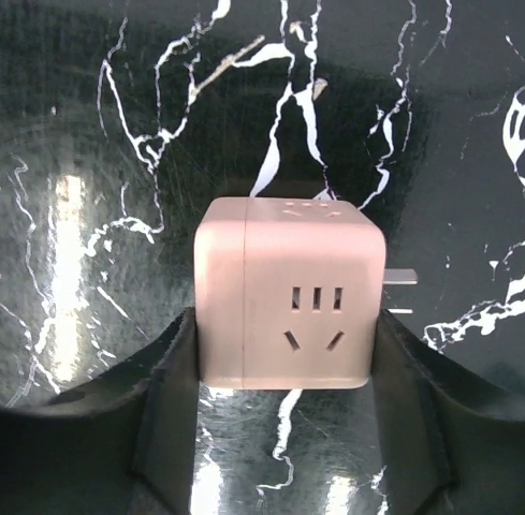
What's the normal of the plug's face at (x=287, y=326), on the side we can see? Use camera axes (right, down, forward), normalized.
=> (0.01, 0.28, -0.96)
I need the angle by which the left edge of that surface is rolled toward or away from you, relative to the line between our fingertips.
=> Toward me by 5°.
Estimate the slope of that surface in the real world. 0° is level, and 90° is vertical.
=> 2°.
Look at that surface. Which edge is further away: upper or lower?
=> The lower edge.
